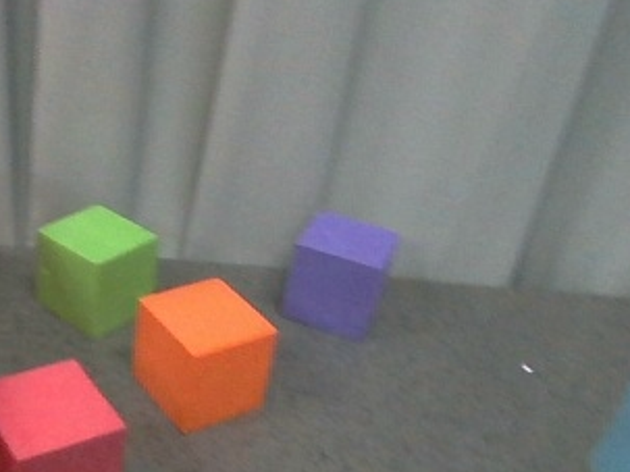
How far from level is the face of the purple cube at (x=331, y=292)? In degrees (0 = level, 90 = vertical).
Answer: 87°
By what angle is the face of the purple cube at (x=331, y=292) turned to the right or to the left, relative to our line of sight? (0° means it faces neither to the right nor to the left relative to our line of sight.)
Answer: To the left by 20°
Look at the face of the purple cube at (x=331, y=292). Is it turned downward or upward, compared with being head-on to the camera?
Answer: Downward
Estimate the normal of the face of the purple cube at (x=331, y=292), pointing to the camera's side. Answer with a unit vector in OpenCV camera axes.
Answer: x=-0.31, y=0.43, z=-0.85
